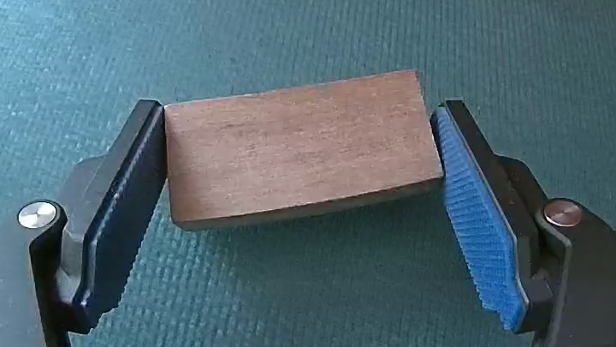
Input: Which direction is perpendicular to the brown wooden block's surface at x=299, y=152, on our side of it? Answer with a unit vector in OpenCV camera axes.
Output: (0.03, -0.23, -0.97)
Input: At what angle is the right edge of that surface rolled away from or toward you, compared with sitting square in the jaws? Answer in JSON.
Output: {"direction": "none", "degrees": 0}
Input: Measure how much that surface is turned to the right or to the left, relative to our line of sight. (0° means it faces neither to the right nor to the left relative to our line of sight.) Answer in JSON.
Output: {"direction": "right", "degrees": 1}
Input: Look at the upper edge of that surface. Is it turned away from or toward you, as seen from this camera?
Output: Away.
